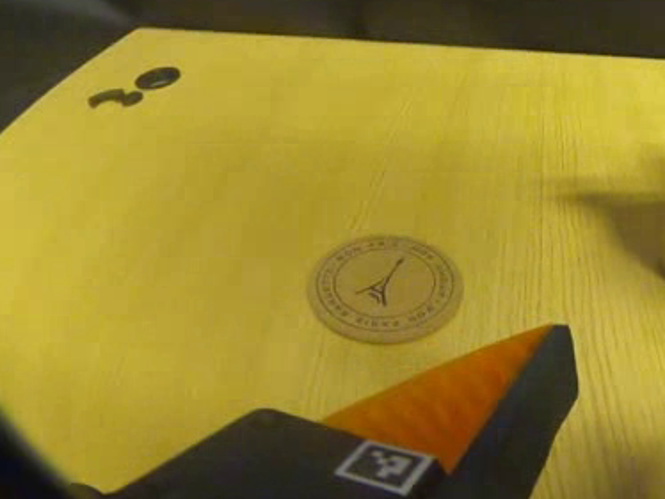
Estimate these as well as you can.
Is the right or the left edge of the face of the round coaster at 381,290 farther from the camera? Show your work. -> Normal (right, down, forward): x=-0.19, y=-0.70, z=-0.69
Result: The left edge
